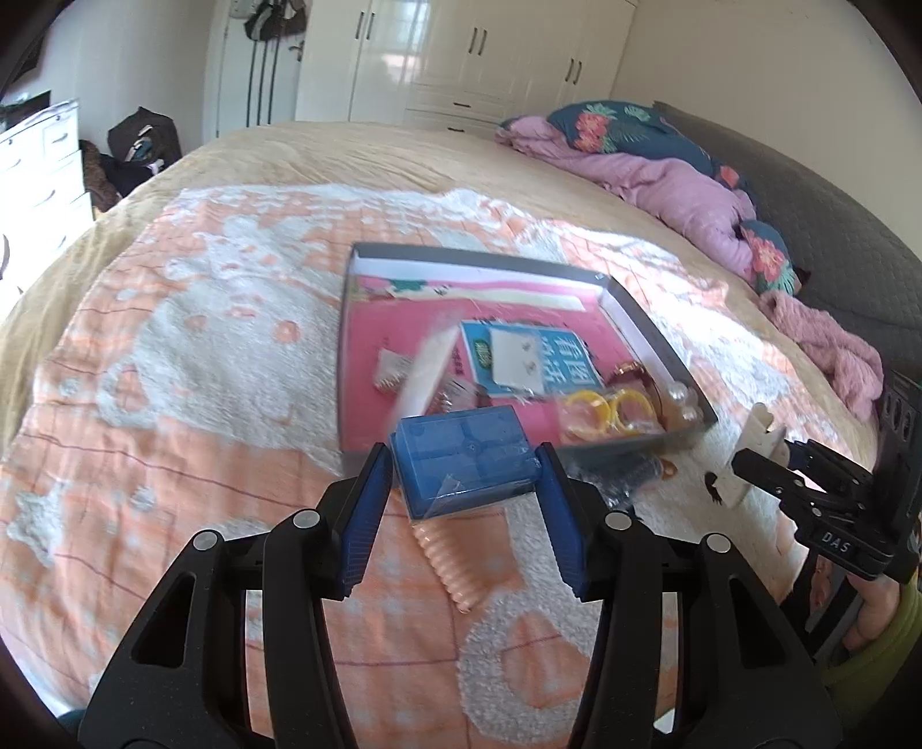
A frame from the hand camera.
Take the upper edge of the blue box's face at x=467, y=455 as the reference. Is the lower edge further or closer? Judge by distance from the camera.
Closer

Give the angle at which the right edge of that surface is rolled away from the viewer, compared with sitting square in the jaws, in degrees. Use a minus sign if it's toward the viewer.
11

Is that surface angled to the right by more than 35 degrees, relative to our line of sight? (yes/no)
No

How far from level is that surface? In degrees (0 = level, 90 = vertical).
7 degrees

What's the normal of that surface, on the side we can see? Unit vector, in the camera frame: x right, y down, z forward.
[0.21, -0.61, -0.77]

